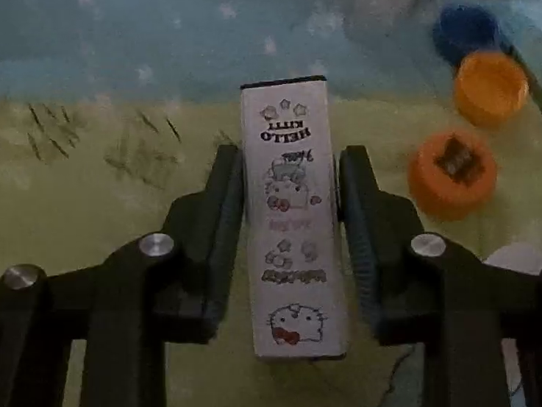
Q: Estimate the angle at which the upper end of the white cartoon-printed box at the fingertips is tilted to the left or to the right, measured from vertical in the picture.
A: Left by 5 degrees.
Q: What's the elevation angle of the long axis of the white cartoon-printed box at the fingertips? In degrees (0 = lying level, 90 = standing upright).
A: 19 degrees.
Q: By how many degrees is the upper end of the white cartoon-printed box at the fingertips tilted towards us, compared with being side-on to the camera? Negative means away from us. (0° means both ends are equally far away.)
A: -1
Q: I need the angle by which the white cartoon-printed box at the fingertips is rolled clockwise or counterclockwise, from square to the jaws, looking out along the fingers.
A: CCW by 6 degrees.
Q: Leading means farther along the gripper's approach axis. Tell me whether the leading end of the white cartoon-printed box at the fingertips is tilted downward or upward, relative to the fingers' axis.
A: Up.
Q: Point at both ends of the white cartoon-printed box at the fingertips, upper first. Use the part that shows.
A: (279, 79) and (303, 359)
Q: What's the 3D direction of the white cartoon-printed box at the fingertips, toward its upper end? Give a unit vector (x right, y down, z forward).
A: x=-0.07, y=-1.00, z=0.05
